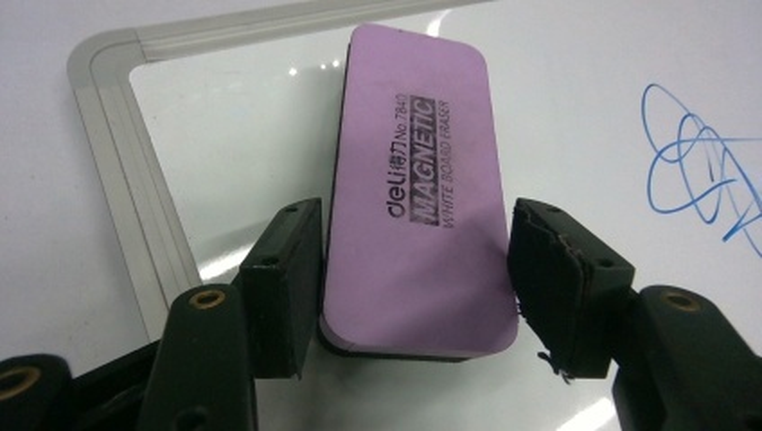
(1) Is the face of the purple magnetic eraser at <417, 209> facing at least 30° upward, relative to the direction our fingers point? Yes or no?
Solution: yes
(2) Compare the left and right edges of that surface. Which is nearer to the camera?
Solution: left
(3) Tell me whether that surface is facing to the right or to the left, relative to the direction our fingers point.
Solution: right
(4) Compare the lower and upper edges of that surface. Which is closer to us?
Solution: lower
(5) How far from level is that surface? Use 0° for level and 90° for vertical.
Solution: 2°
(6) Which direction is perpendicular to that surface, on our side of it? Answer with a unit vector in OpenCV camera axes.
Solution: (0.21, -0.38, -0.90)
